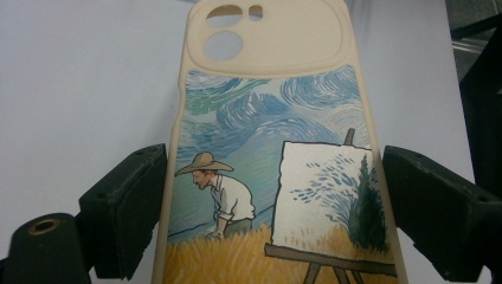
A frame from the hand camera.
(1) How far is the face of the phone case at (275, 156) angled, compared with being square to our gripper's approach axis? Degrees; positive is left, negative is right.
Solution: -1
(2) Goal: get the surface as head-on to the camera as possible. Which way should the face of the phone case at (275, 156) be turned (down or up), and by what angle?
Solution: Turn it down by 22°.
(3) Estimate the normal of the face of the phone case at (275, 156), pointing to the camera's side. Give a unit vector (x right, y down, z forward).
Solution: [0.01, -0.42, -0.91]
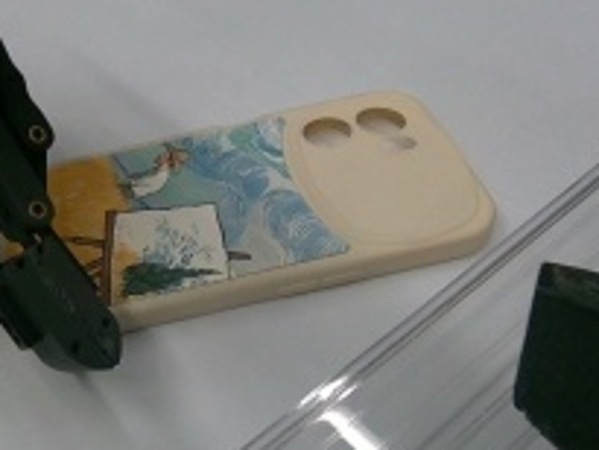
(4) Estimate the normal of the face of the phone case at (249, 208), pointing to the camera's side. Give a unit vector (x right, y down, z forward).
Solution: [0.04, -0.65, -0.76]
